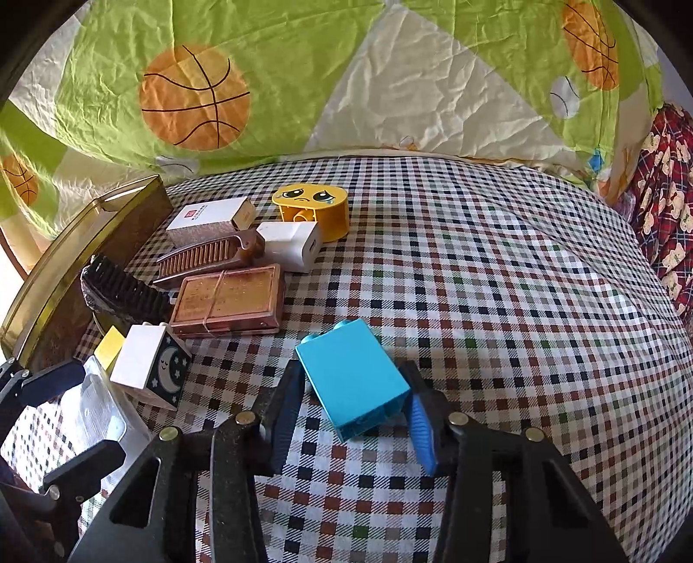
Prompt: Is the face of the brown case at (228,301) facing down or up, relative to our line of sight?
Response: up

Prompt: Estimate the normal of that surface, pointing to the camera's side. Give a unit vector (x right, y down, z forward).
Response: x=-0.06, y=-0.66, z=-0.75

